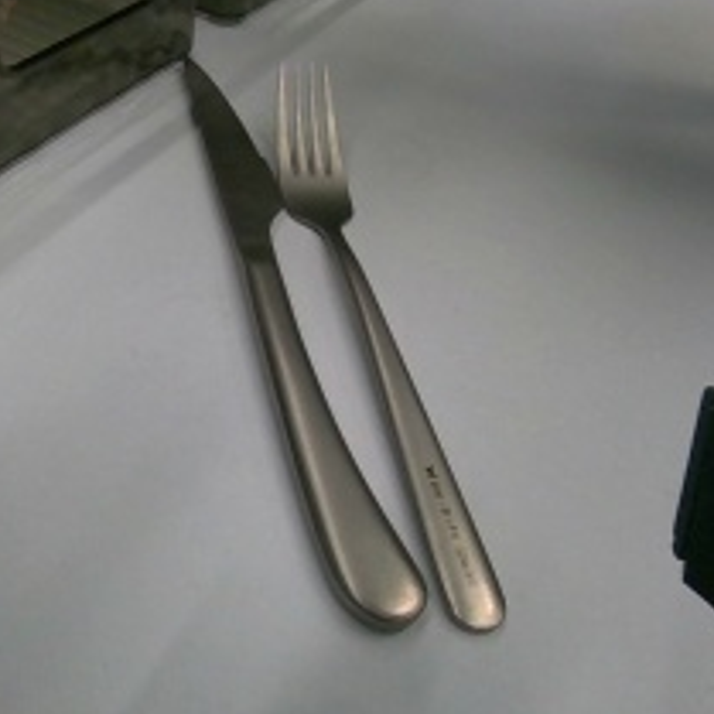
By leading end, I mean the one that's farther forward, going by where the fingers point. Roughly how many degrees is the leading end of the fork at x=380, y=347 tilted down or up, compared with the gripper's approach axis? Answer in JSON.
{"direction": "up", "degrees": 32}
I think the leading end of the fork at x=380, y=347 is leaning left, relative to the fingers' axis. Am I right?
yes
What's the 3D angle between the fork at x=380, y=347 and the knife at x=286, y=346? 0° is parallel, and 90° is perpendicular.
1°
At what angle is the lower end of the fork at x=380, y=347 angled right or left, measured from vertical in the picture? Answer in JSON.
{"direction": "right", "degrees": 21}
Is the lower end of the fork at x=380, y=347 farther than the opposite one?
no
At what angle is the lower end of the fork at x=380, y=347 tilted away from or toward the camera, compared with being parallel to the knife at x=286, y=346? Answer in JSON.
{"direction": "none", "degrees": 0}
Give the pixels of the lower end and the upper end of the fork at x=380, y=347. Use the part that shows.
x=487, y=631 and x=276, y=72
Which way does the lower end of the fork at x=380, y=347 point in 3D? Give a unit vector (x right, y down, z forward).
[0.26, 0.74, -0.62]
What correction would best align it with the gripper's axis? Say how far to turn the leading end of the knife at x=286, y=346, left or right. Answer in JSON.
{"turn": "right", "degrees": 12}
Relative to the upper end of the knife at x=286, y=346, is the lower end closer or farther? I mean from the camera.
closer
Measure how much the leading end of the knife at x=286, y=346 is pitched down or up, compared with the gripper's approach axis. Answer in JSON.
{"direction": "up", "degrees": 31}
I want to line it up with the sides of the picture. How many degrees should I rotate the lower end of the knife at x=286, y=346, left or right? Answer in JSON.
{"turn": "left", "degrees": 17}
